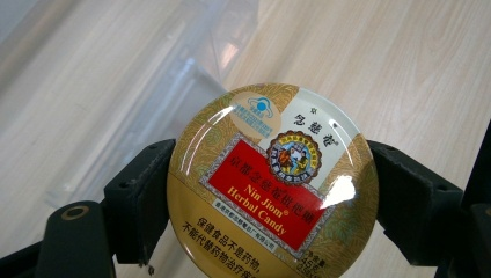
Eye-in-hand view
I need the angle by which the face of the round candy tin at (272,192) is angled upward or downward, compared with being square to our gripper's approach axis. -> upward by 22°
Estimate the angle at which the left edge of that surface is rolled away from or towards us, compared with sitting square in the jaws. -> away from us by 1°
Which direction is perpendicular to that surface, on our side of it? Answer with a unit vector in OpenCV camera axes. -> [-0.01, -0.08, -1.00]
